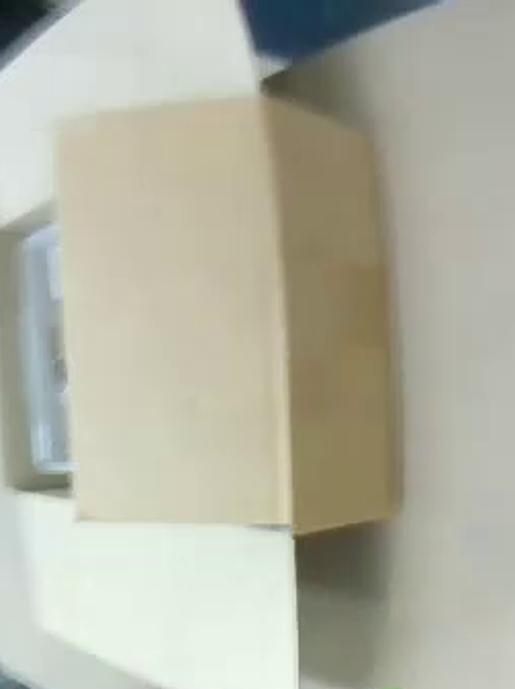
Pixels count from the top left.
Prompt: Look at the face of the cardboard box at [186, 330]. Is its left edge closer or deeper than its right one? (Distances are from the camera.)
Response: deeper

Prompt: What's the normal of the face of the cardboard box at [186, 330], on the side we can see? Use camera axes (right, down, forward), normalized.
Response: (-0.50, -0.02, -0.86)

